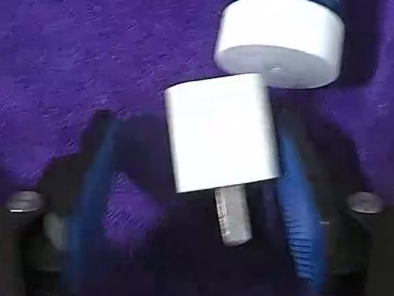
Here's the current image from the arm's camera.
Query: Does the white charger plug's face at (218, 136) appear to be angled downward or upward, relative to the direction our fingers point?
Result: Upward
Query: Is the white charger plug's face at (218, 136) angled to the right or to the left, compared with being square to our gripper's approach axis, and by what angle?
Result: To the left by 10°
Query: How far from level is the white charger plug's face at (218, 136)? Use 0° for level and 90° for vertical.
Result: 7°
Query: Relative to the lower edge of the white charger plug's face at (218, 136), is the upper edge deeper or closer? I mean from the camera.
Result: Deeper
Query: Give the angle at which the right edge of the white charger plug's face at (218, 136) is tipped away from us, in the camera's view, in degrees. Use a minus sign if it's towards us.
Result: -5
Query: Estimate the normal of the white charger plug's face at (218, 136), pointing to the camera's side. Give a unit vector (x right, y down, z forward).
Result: x=-0.13, y=-0.13, z=-0.98
